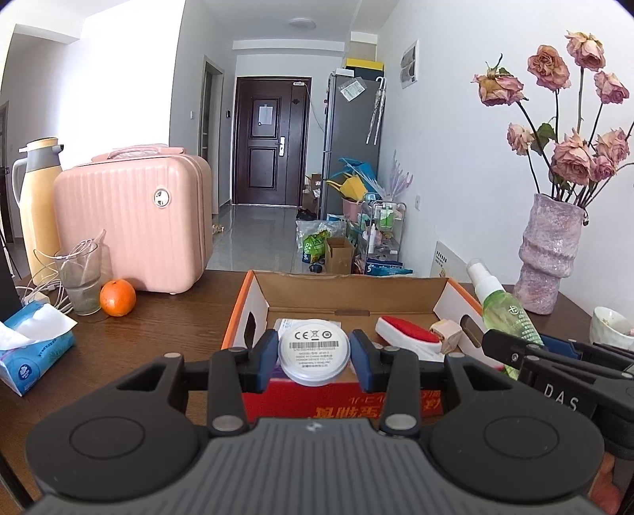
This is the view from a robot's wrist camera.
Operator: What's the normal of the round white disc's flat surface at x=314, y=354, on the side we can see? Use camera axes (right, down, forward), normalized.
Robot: (-0.01, -0.70, -0.72)
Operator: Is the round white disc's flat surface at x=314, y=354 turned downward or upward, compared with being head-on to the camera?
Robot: upward
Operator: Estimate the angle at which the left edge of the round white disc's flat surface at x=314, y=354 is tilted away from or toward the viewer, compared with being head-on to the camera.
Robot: 1° away from the viewer
